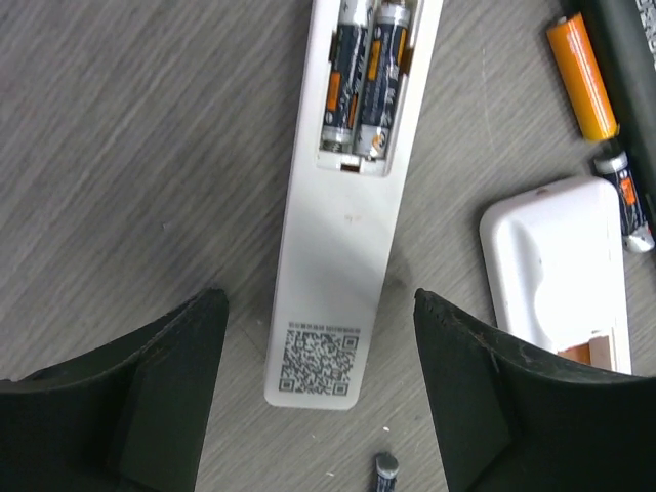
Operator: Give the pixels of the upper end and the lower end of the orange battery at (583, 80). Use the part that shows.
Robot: (561, 18) and (603, 140)
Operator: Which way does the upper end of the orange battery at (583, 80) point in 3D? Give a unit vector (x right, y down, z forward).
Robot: [-0.49, -0.84, -0.26]
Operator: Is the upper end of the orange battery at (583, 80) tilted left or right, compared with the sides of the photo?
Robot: left
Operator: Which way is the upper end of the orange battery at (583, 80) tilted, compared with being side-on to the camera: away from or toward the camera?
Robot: toward
